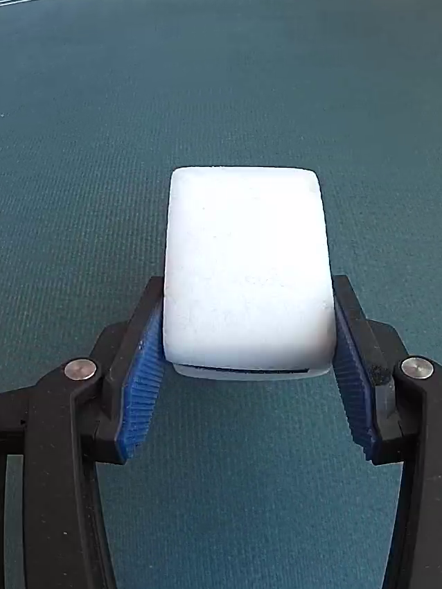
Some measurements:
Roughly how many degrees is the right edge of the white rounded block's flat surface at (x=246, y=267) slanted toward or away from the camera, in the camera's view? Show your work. Normal (right, down, forward): [0.03, -0.39, -0.92]
Result: 5 degrees away.
